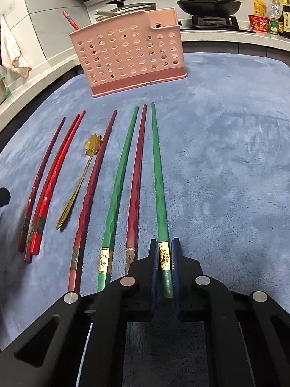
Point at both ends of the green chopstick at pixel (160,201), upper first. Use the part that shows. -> (153,102) and (168,299)
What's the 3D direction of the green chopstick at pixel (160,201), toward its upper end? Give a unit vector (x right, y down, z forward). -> x=-0.02, y=-0.80, z=0.59
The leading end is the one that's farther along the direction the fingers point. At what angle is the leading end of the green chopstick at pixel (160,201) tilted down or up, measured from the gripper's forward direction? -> Up by 41°.
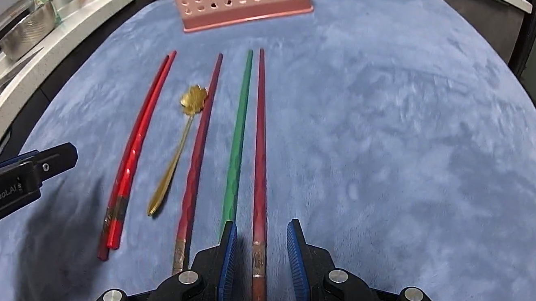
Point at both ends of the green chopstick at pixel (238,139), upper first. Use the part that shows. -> (251,50) and (227,229)
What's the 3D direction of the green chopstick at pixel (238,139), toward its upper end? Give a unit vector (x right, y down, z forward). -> x=0.02, y=-0.78, z=0.63
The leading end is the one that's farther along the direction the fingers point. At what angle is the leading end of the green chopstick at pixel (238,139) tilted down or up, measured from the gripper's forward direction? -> Up by 40°.
